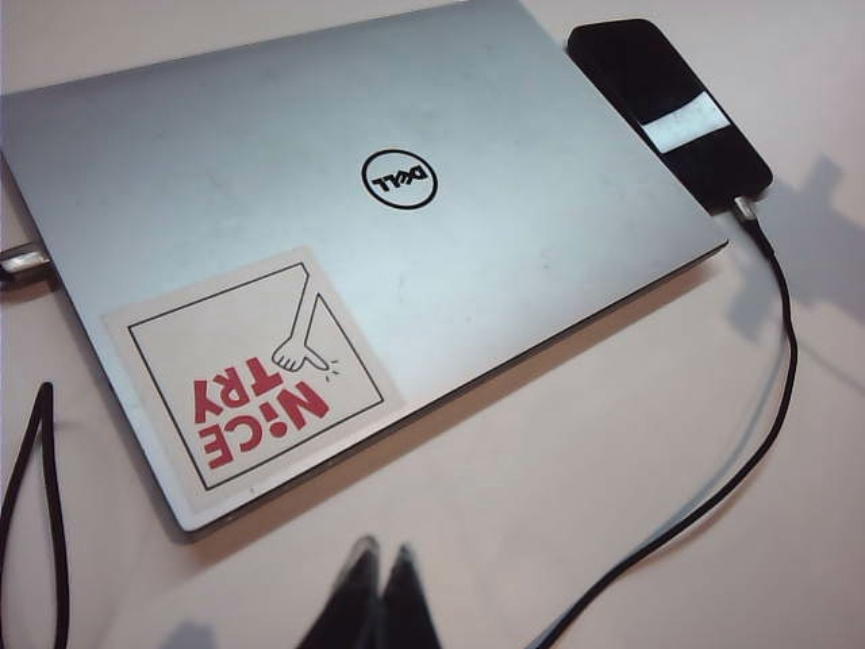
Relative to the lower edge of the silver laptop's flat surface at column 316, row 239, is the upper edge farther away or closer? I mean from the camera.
farther away
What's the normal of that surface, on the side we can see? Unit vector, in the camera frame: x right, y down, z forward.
(0.22, -0.47, -0.85)
